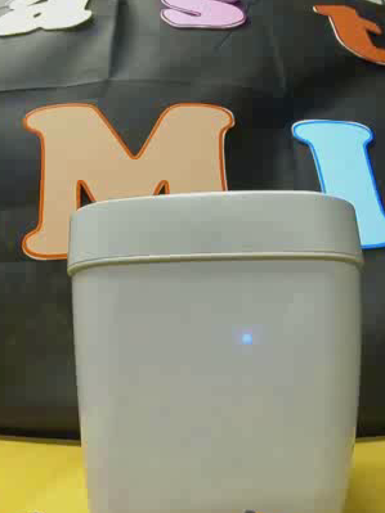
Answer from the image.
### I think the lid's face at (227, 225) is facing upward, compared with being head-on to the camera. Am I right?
Yes.

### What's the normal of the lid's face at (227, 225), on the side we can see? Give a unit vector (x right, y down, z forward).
x=-0.02, y=-0.17, z=-0.99

